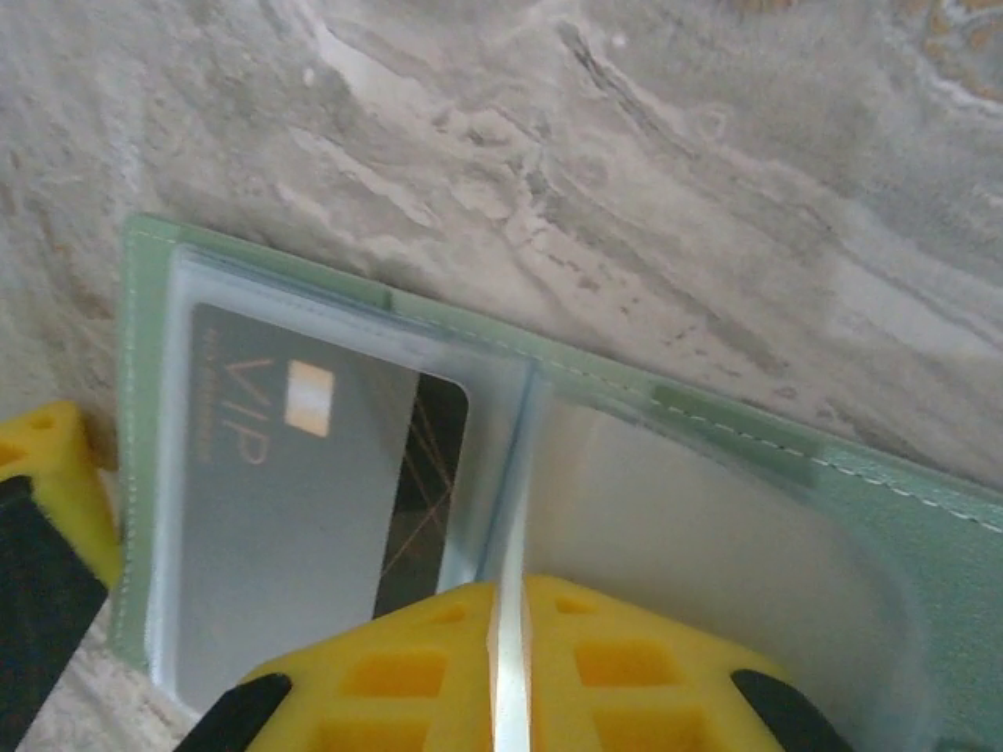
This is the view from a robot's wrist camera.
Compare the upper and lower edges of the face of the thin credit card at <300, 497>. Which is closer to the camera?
The upper edge.

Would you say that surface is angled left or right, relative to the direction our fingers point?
Left.

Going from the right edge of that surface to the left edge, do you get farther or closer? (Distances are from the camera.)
Farther.

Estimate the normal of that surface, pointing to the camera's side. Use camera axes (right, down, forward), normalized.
(-0.43, 0.14, -0.89)

